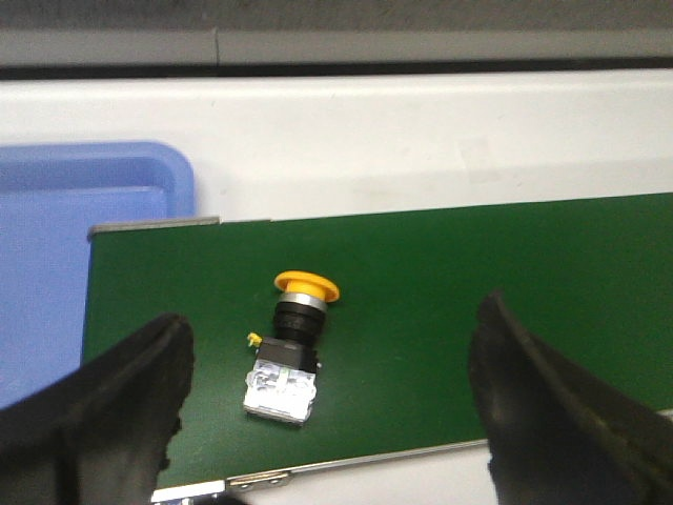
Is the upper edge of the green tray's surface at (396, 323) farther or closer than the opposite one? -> Farther
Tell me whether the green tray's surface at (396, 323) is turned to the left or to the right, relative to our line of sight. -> Right
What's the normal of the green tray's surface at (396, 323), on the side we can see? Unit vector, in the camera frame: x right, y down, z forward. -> x=0.11, y=-0.40, z=-0.91
